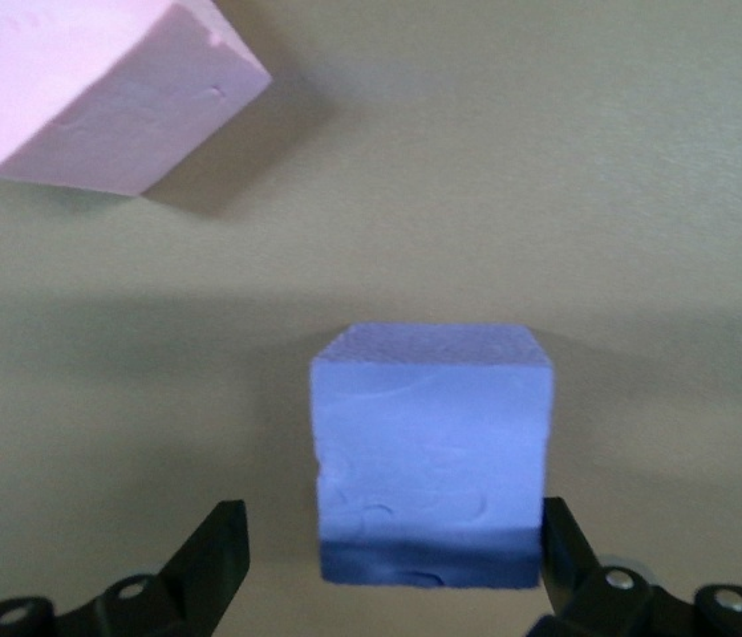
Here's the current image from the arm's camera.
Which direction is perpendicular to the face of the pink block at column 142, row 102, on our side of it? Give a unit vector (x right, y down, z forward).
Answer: [0.63, 0.78, 0.07]
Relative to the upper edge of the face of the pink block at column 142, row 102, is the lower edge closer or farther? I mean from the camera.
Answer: Farther.
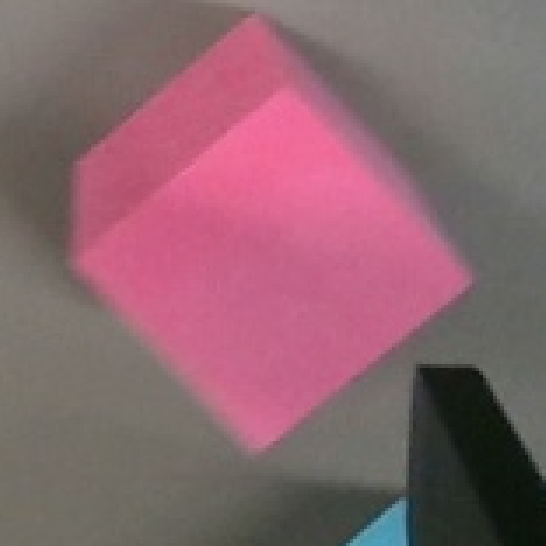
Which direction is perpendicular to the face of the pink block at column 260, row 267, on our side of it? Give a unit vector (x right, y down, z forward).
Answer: [0.14, 0.40, -0.90]
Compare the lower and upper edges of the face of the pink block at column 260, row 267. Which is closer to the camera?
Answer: Upper.
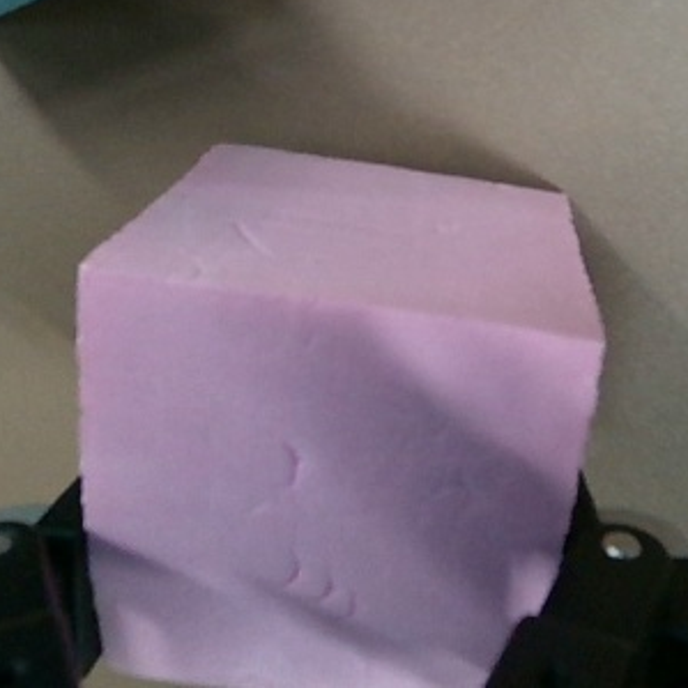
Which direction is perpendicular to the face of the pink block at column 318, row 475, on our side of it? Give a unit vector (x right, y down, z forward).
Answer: [-0.14, 0.47, -0.87]
